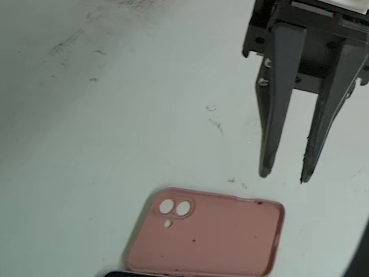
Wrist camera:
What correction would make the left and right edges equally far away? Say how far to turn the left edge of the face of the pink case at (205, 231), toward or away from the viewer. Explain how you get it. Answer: Normal (right, down, forward): [0.05, -0.44, -0.90]
Result: turn it away from the viewer by 5°
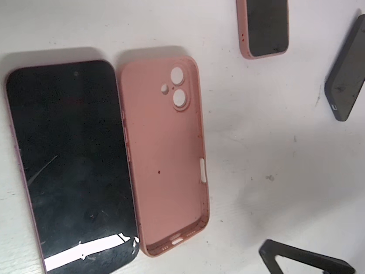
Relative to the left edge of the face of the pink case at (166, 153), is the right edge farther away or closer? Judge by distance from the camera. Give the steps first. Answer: Normal (right, down, forward): [0.63, 0.10, -0.77]
Result: farther away
